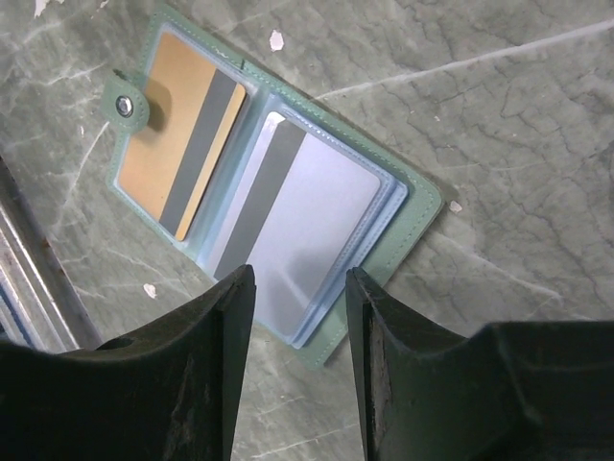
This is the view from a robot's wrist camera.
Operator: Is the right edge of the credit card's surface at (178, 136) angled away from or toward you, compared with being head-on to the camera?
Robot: toward me
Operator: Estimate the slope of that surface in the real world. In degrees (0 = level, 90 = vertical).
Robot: 1 degree
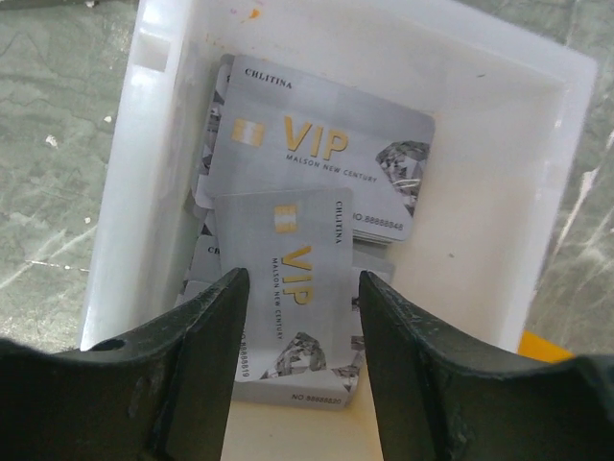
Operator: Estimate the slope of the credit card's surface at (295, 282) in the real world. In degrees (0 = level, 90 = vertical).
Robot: 6 degrees
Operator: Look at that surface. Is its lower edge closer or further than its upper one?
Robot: further
